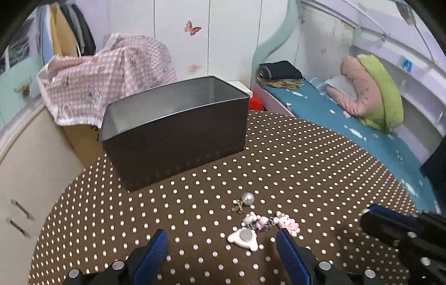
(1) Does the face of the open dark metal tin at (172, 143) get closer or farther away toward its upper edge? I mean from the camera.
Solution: Closer
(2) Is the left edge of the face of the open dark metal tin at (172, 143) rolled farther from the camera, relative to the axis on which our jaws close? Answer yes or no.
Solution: No
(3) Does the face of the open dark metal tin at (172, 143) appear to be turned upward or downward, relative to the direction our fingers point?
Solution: Down
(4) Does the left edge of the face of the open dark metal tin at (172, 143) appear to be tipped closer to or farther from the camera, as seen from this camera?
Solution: Closer
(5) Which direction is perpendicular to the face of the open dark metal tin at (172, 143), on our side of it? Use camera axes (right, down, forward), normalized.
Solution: (0.46, 0.54, -0.70)
